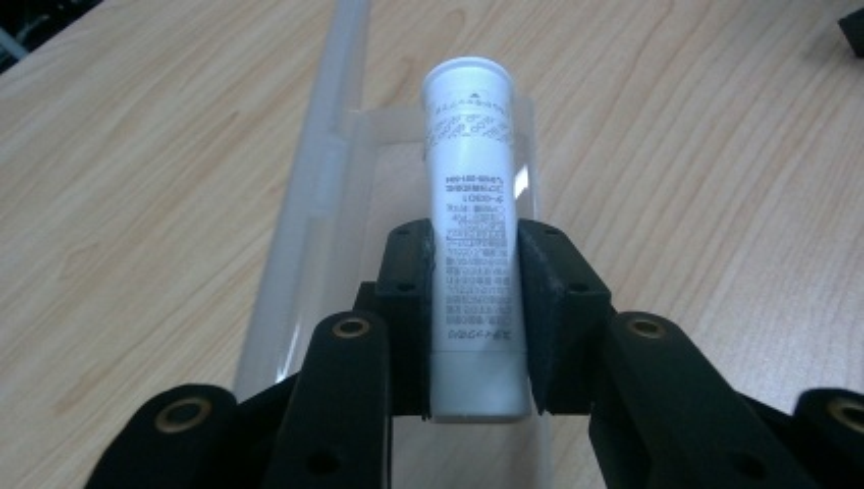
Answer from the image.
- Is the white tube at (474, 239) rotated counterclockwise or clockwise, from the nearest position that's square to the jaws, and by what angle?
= counterclockwise by 1 degree
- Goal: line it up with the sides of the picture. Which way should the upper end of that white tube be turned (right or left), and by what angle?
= turn it right by 3 degrees
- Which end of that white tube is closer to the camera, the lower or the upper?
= lower
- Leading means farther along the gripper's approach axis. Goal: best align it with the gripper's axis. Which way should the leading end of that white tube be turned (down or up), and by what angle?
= turn it down by 50 degrees
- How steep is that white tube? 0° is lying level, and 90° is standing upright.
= 6 degrees
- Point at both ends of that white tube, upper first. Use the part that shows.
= (466, 57) and (483, 421)
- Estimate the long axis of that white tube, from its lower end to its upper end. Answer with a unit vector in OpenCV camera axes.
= [-0.01, -0.93, 0.37]
